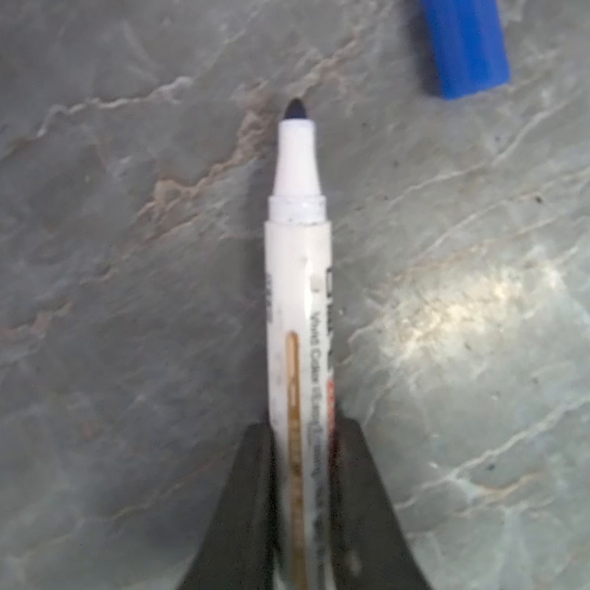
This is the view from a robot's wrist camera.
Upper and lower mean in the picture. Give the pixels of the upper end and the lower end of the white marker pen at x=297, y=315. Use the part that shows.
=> x=295, y=99 and x=301, y=589
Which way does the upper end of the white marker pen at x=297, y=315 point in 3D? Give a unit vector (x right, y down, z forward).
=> x=-0.01, y=-0.98, z=-0.21
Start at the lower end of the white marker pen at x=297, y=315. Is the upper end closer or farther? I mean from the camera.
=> Closer
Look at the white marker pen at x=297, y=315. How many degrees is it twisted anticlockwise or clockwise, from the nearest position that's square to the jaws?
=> Anticlockwise by 1°
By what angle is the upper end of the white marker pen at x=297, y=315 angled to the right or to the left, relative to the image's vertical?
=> To the left by 1°
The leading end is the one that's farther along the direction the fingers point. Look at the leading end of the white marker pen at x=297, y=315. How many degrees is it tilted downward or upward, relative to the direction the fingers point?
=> Upward by 65°
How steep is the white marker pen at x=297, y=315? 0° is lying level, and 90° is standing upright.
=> 4°
